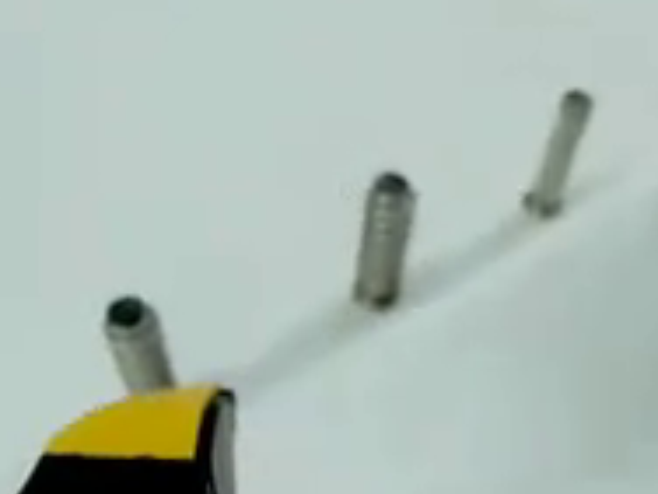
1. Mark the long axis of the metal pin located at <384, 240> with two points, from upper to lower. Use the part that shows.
<395, 173> and <374, 307>
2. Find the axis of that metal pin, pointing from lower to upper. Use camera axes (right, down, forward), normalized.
x=0.05, y=-0.63, z=-0.77
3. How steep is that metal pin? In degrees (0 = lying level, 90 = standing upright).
89°
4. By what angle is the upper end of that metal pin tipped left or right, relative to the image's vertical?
Right by 9°
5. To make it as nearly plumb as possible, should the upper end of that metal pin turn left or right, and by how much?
0°
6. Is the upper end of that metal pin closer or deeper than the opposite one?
Closer
